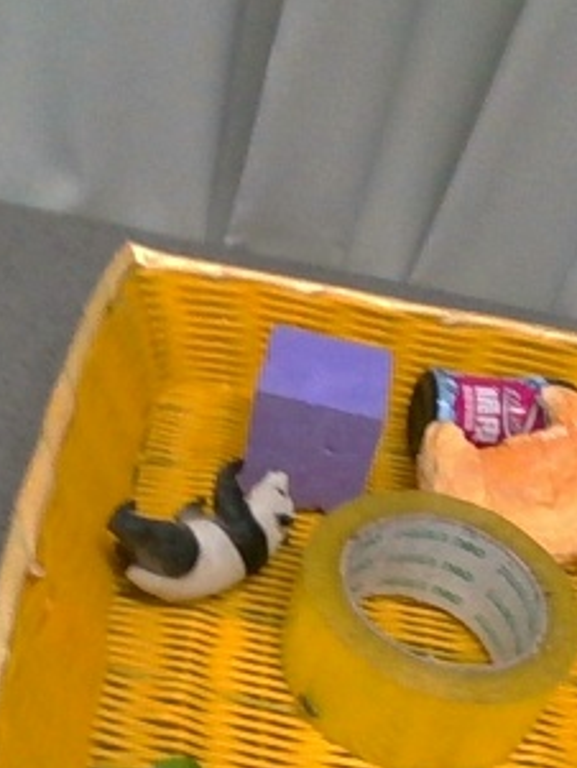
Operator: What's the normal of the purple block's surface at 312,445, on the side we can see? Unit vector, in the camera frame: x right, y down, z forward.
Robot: [-0.06, 0.55, -0.83]
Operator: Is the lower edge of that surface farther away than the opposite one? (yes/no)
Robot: yes
